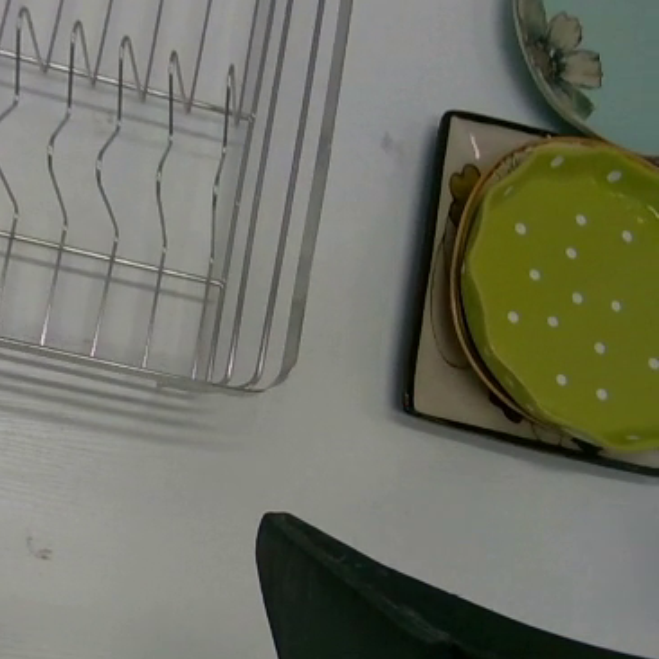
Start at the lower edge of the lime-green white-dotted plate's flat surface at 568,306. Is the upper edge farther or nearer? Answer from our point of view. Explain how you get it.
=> Normal (right, down, forward): x=0.49, y=-0.30, z=-0.82
Result: farther
